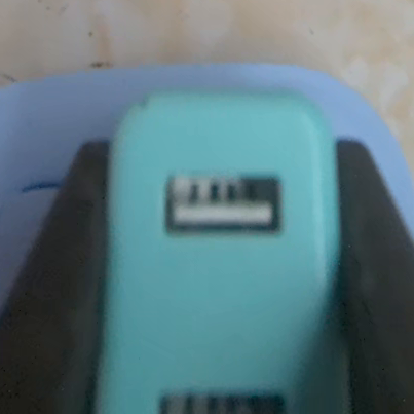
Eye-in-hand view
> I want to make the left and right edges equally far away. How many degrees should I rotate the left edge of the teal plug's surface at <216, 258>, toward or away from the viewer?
turn it 3° toward the viewer
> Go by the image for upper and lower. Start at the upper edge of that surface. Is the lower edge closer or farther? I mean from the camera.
farther
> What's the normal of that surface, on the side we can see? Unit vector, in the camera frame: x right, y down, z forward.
x=-0.06, y=0.11, z=-0.99
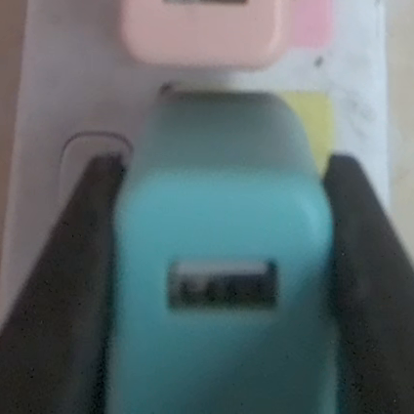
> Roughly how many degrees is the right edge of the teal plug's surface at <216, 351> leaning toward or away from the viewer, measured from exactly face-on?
0°
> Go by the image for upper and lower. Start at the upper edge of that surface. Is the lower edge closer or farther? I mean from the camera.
farther
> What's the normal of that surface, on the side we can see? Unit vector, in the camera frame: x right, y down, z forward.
x=-0.02, y=0.37, z=-0.93
